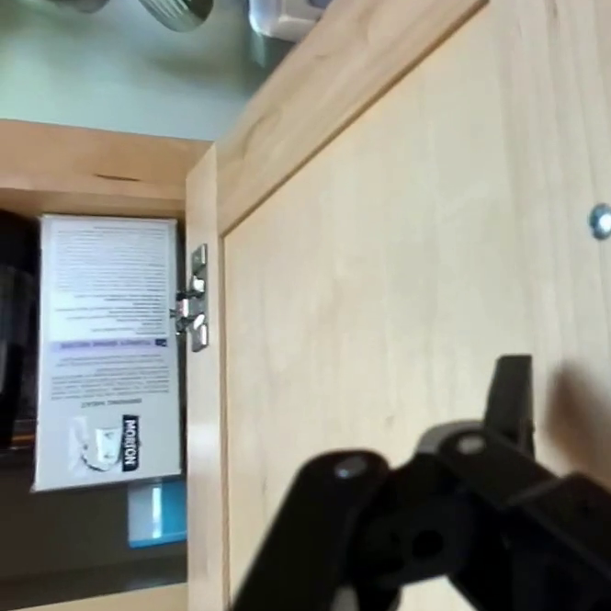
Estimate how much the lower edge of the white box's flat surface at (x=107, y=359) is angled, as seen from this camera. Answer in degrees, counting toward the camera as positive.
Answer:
11
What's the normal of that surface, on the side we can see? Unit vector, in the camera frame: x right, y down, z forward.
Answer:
[0.08, -0.26, -0.96]
